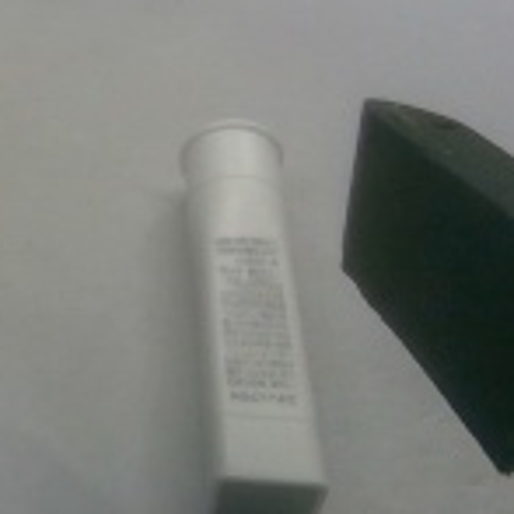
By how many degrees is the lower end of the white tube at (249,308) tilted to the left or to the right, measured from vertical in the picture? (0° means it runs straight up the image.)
8 deg to the right
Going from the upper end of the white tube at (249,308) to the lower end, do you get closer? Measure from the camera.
Yes
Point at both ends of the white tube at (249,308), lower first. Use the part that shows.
(278,512) and (223,128)
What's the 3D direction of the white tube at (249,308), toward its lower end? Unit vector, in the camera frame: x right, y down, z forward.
[0.11, 0.80, -0.59]
